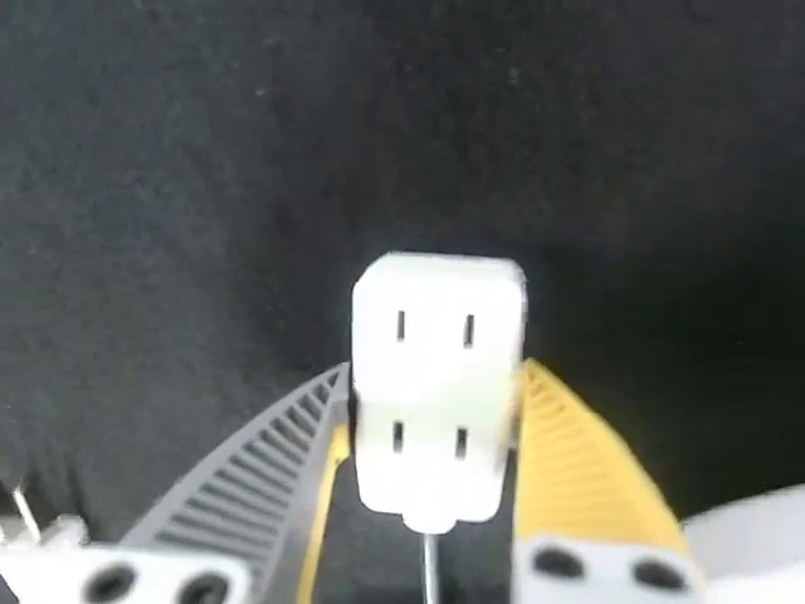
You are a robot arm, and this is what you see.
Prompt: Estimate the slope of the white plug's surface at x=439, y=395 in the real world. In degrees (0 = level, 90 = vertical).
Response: 5°.

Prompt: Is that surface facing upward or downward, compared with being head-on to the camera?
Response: Downward.

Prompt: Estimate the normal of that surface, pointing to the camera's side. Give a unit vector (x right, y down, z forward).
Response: x=-0.17, y=0.27, z=-0.95

